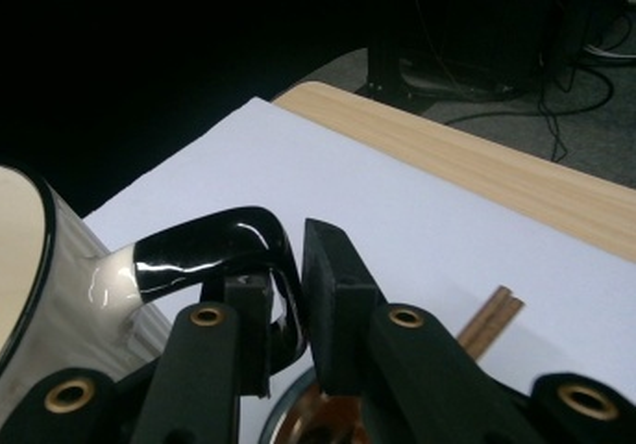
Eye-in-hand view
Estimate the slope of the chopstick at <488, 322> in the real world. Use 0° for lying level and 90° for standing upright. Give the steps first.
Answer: Ends: upper <514, 291>; lower <464, 351>
Axis, lower to upper (right, down, forward): (0.68, -0.59, 0.43)
Up: (-0.09, -0.66, -0.75)
Result: 0 degrees
